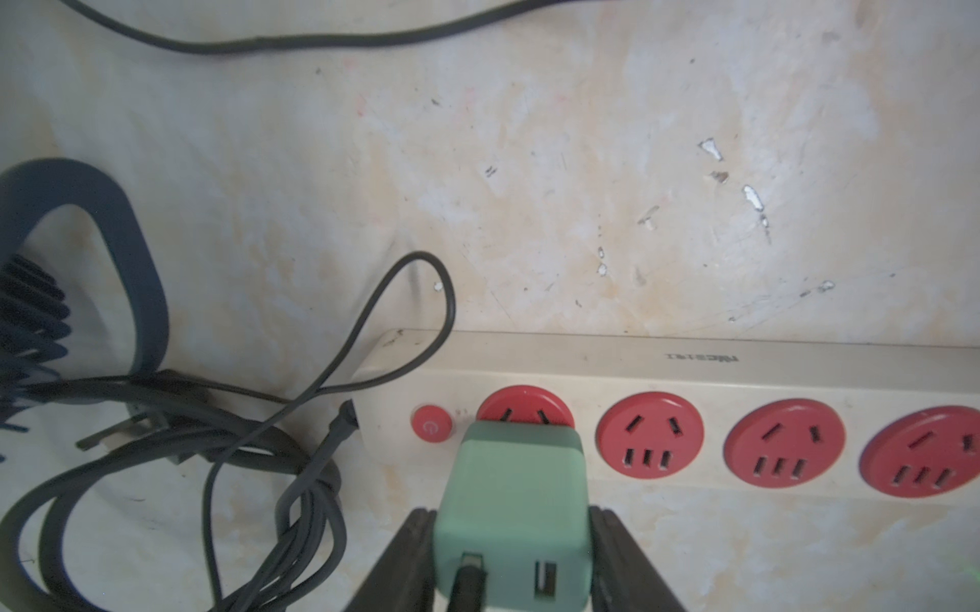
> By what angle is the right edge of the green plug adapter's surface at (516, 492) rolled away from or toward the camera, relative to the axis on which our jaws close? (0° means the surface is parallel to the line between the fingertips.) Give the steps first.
Normal (right, down, forward): x=-0.04, y=-0.90, z=-0.43
Line between the fingertips: x=1.00, y=-0.01, z=-0.03
Result: 1 degree toward
